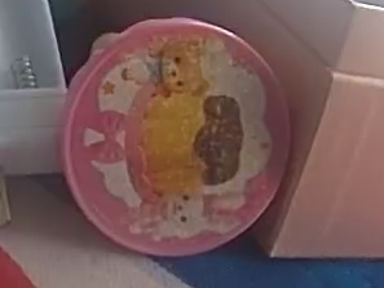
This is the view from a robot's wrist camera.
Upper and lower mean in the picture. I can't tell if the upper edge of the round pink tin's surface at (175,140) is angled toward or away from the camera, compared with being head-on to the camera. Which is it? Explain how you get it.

Normal (right, down, forward): (0.30, 0.28, -0.91)
Result: Toward the camera.

